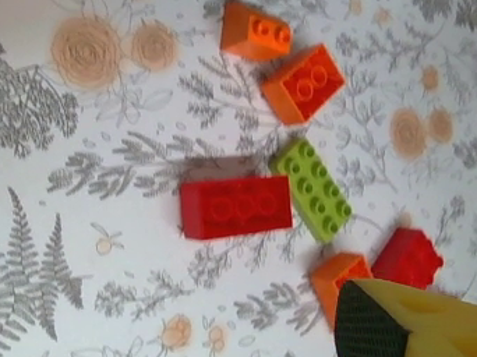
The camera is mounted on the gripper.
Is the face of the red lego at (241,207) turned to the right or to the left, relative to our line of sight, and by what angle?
37 deg right

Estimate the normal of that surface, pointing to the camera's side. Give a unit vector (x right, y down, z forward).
x=0.60, y=0.01, z=-0.80

